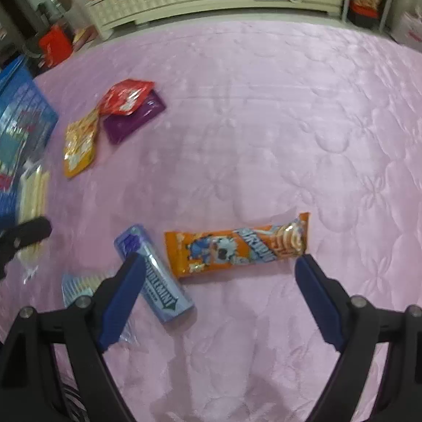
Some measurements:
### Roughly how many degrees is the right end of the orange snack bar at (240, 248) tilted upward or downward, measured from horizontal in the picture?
Up by 9°

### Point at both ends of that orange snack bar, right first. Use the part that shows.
(313, 235) and (166, 257)

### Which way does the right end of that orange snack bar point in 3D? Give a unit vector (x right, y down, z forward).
[0.97, -0.16, -0.19]

